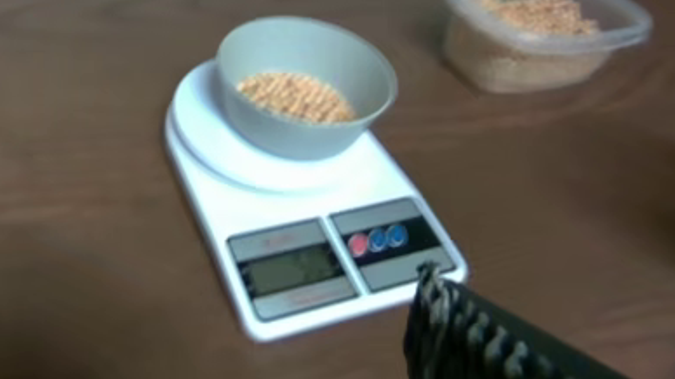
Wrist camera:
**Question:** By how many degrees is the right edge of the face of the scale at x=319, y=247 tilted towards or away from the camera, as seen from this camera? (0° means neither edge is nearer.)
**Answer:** away by 22 degrees

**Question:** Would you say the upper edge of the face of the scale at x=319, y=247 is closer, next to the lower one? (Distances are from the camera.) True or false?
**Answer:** false

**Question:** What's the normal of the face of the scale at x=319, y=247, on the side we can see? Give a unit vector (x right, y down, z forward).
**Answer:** [0.35, -0.55, -0.76]

